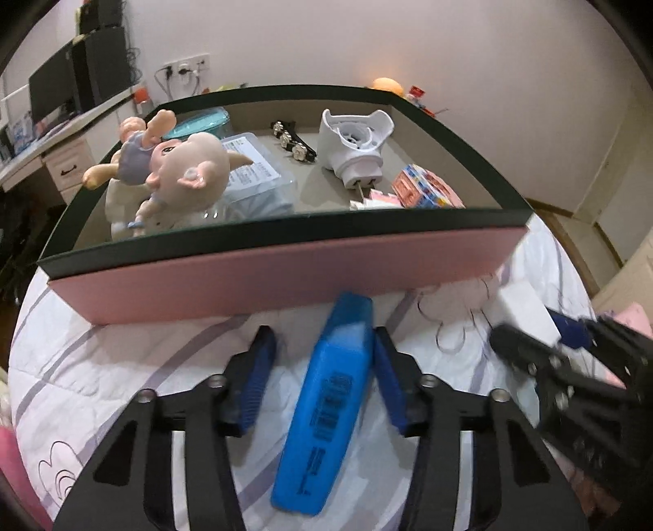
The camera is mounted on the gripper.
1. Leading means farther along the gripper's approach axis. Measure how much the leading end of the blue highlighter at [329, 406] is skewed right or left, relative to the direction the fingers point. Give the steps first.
Ends: upper [358, 294]; lower [294, 513]
Axis, lower to upper (right, down, forward): (0.26, -0.75, 0.61)
Fingers: (-0.04, -0.25, 0.97)
Result: right by 20°
